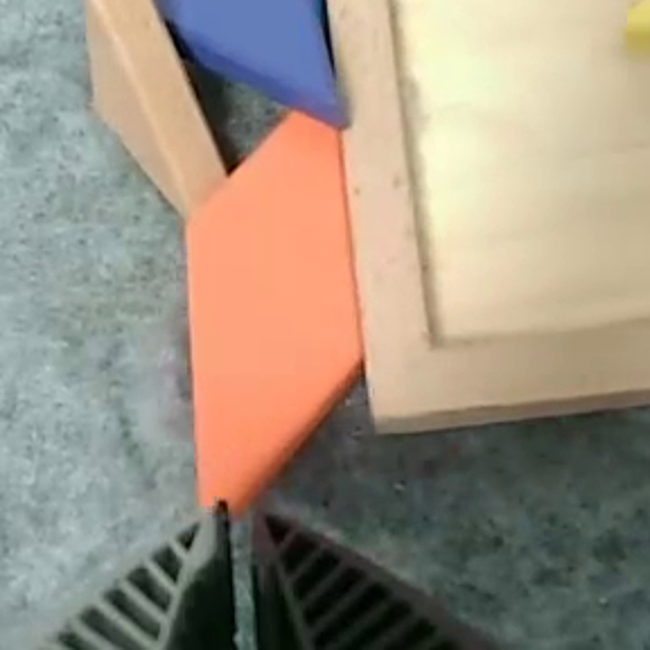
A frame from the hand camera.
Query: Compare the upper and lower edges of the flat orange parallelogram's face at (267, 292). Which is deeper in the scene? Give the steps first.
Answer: Normal (right, down, forward): x=-0.08, y=-0.30, z=-0.95
Result: the upper edge
